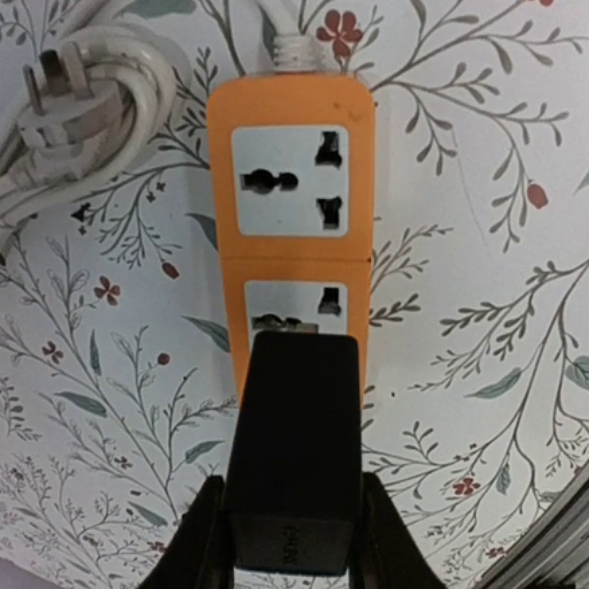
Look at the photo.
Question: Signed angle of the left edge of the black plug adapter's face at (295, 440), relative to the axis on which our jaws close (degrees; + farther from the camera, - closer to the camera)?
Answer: 0

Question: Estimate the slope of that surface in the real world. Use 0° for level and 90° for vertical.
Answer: 81 degrees

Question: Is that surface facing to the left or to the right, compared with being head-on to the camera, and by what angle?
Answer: To the right by 1 degree

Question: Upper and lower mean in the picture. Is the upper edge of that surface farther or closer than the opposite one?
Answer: Farther

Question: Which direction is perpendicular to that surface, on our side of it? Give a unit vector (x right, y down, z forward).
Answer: [0.01, -0.77, -0.63]

